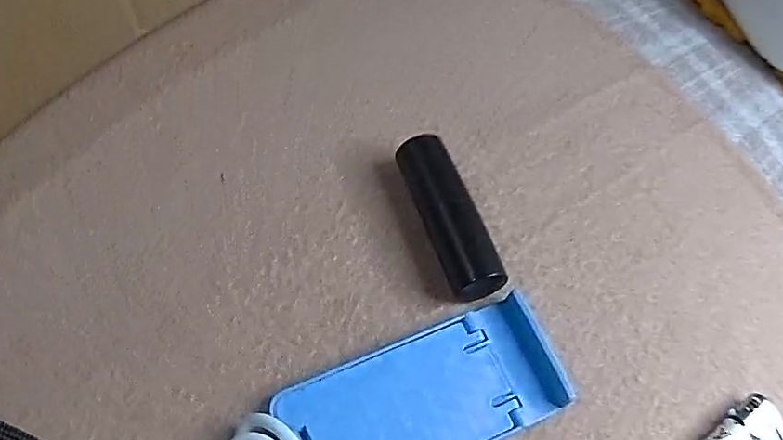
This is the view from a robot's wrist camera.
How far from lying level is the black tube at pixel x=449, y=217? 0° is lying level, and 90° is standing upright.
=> 1°.
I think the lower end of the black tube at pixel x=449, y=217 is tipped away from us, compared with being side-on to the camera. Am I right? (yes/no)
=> No.
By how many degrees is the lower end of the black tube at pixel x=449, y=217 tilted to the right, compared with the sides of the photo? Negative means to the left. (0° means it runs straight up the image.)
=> 24
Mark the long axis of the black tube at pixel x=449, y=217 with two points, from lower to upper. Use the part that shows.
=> x=483, y=297 and x=413, y=137
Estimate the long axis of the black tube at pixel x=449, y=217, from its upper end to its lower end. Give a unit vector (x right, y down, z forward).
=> x=0.32, y=0.83, z=-0.46
